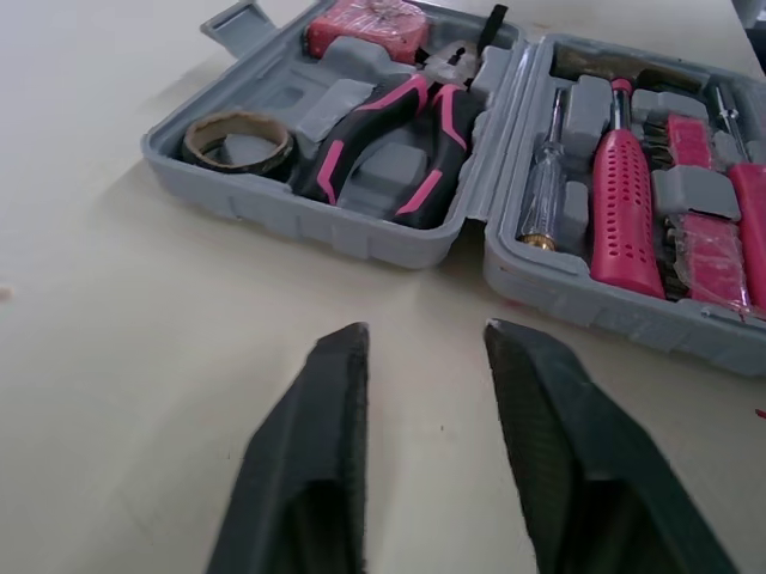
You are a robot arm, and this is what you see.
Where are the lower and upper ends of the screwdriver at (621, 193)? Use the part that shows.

(624, 300) and (617, 79)

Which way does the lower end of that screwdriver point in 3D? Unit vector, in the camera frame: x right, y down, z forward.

x=-0.31, y=0.70, z=-0.64

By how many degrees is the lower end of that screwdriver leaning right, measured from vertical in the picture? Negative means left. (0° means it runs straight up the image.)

2

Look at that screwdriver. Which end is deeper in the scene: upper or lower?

Upper

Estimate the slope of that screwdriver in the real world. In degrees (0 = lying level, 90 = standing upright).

1 deg

